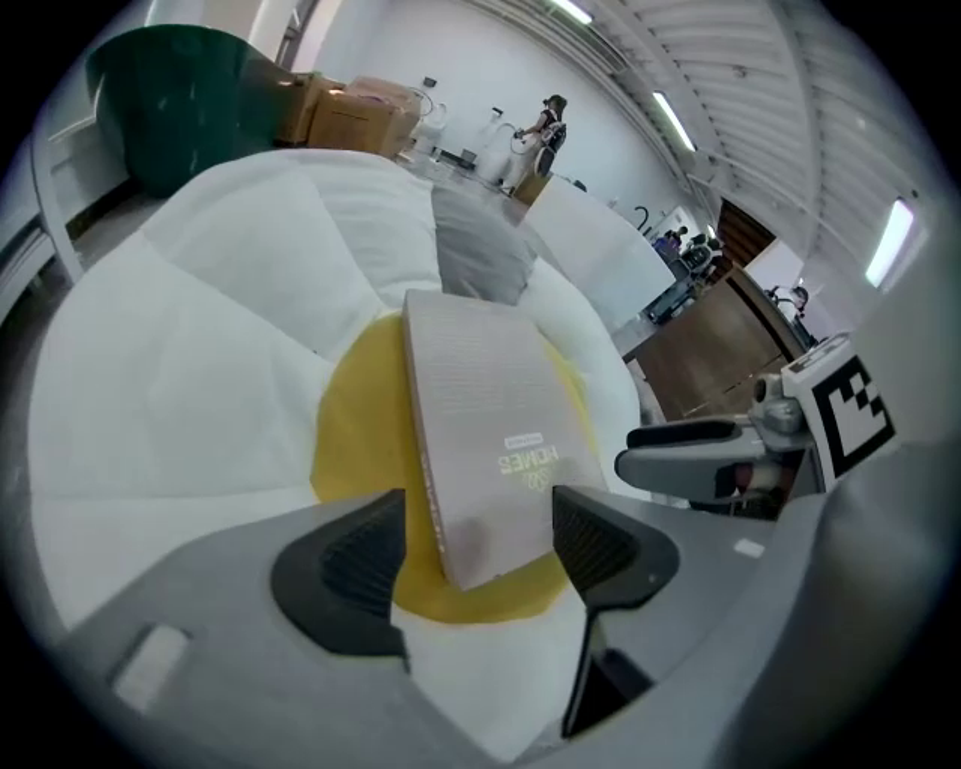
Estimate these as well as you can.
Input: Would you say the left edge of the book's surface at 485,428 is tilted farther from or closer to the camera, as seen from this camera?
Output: closer to the camera
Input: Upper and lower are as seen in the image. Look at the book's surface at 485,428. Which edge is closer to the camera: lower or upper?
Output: the lower edge
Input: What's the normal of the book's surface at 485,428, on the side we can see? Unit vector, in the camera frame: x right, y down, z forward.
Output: (0.42, -0.50, -0.76)
